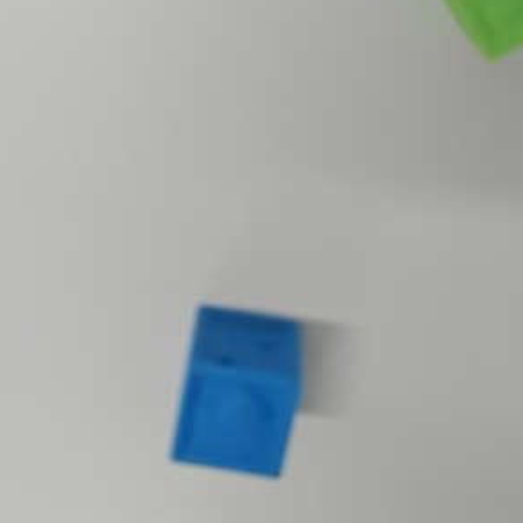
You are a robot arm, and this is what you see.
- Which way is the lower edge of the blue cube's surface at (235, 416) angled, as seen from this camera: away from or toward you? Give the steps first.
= Normal (right, down, forward): x=-0.08, y=0.50, z=-0.86
Result: Away from me.
